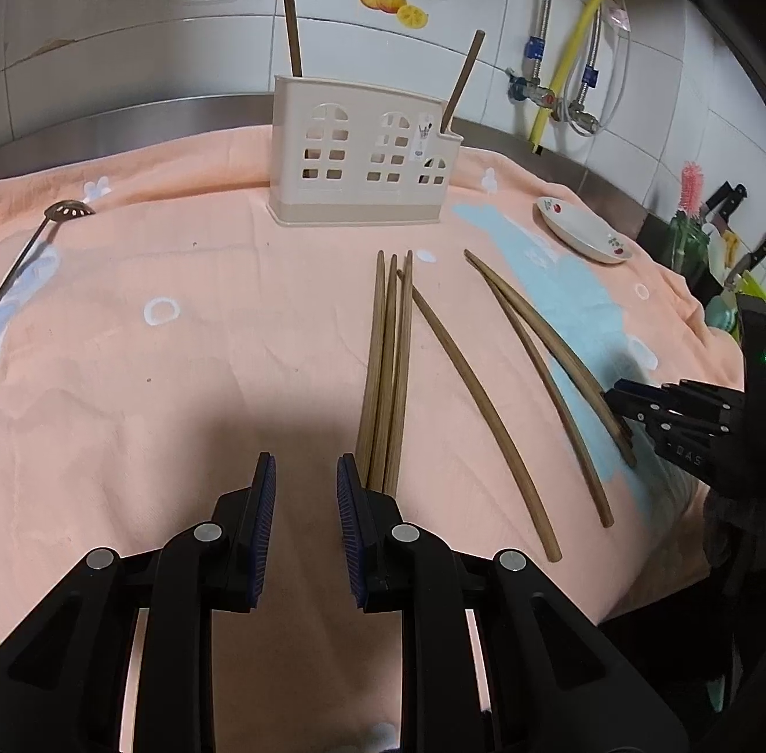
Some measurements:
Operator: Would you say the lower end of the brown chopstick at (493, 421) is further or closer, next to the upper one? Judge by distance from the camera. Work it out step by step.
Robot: Ends: lower (557, 561); upper (411, 288)
Axis, upper to lower (right, down, forward): x=0.36, y=0.77, z=-0.54
Result: closer
